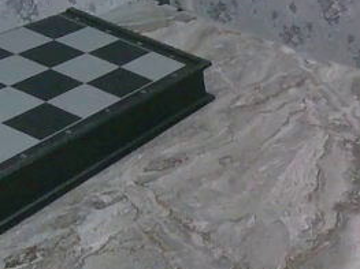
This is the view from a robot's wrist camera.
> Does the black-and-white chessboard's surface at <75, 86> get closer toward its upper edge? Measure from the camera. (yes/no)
No
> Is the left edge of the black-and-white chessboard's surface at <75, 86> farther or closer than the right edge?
Farther
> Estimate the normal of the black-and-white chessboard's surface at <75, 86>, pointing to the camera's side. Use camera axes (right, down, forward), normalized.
[-0.10, -0.81, -0.58]
